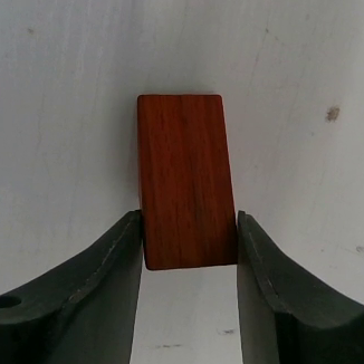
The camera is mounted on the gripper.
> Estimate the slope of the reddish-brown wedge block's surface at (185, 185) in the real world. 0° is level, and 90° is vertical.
42 deg.
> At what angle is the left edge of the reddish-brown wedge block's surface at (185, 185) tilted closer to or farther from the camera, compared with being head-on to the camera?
Closer by 8 deg.
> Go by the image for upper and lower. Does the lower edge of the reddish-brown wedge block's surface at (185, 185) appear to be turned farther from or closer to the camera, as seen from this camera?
Closer.
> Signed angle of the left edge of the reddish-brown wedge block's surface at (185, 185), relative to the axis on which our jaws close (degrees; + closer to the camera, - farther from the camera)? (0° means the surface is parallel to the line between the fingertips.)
10
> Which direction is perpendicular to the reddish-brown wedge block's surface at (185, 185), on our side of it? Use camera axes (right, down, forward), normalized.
x=0.12, y=-0.27, z=-0.96
